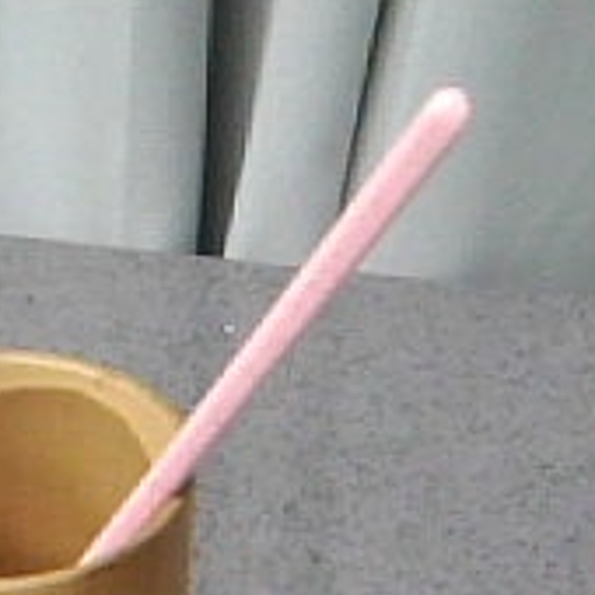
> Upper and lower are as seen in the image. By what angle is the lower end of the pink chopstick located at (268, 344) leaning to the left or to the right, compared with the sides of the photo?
Left by 38 degrees.
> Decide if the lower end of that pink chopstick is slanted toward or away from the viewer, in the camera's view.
Away.
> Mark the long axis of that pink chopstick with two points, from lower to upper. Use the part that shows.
(91, 572) and (464, 93)
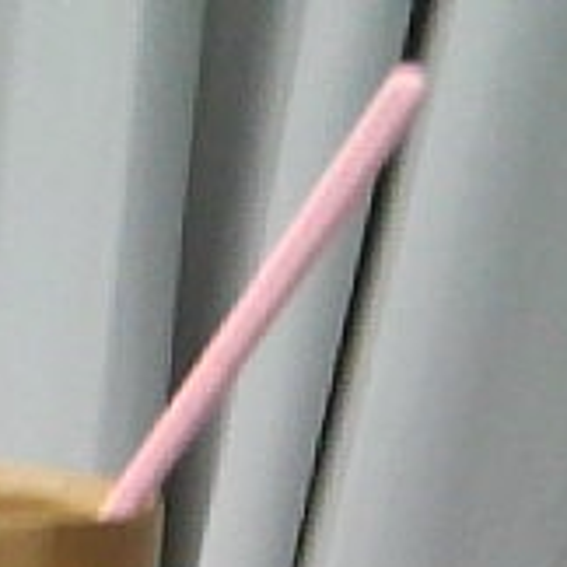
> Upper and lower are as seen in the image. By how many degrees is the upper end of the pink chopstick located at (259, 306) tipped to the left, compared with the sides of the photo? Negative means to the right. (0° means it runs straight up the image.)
-35
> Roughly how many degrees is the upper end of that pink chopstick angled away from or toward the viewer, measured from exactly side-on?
Toward by 4 degrees.
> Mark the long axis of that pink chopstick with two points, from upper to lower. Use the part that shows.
(421, 70) and (111, 521)
